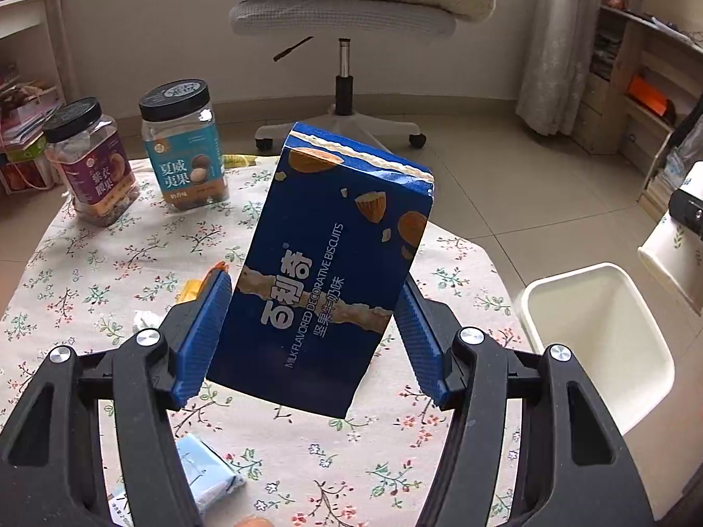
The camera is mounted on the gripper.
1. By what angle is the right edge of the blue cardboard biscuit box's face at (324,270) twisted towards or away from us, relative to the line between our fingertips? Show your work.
Normal (right, down, forward): x=0.13, y=0.14, z=-0.98
Line between the fingertips: x=0.99, y=-0.01, z=0.14
Result: towards us by 1 degree
